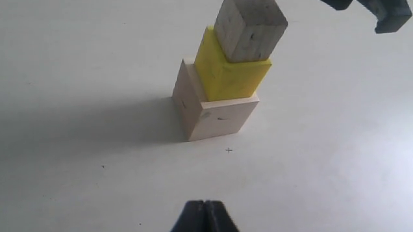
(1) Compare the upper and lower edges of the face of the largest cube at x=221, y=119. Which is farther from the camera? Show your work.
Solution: Normal (right, down, forward): [0.33, 0.82, -0.47]
Result: Lower
